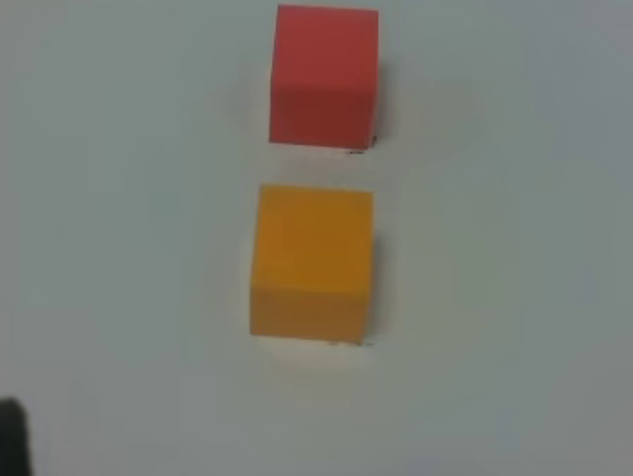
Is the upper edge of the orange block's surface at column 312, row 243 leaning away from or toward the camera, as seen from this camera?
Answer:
Away.
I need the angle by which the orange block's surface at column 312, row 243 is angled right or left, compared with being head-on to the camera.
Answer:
Right by 4 degrees.
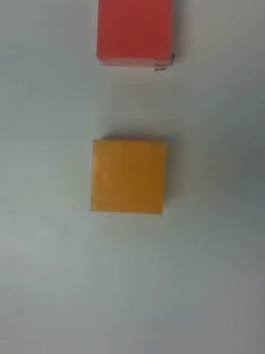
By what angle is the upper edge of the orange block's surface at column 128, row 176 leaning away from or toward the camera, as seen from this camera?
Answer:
Toward by 6 degrees.
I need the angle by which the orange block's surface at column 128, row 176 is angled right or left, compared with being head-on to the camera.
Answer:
Left by 1 degree.
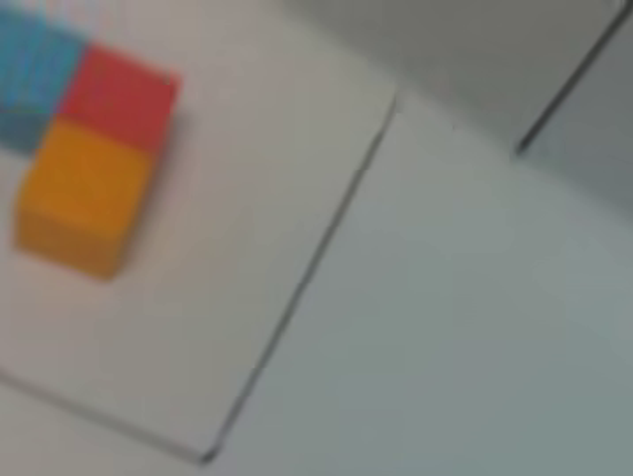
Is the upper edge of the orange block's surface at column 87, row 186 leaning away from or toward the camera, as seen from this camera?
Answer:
Away.
